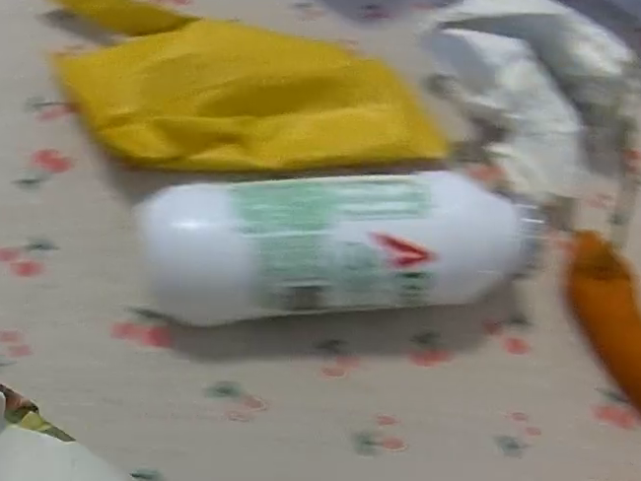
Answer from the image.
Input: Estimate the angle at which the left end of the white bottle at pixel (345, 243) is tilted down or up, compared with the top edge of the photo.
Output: 5 deg down
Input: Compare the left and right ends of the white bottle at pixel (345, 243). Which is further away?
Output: Right
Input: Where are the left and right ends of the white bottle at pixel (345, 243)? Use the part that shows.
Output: (145, 265) and (543, 231)
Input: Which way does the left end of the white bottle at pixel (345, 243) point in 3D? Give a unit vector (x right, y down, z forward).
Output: [-0.96, 0.11, -0.27]
